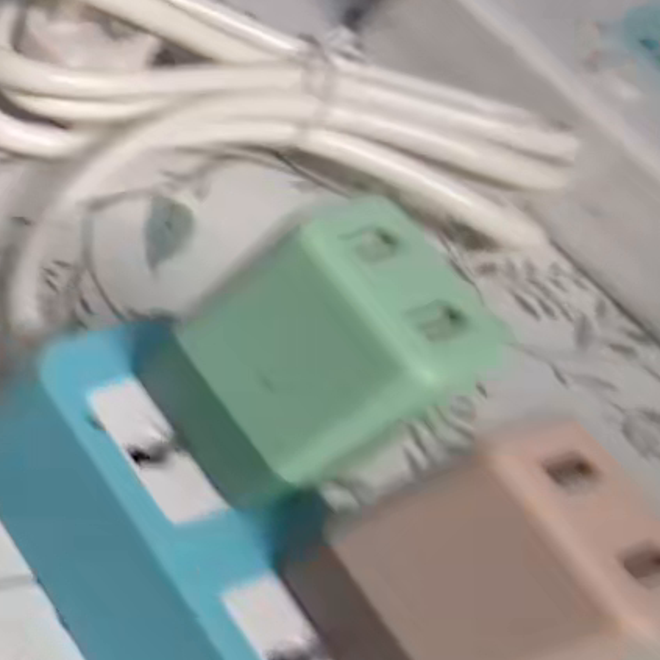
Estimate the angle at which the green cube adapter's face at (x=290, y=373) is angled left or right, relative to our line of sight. 33° left
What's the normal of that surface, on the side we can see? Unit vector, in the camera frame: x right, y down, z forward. (-0.51, 0.19, -0.84)
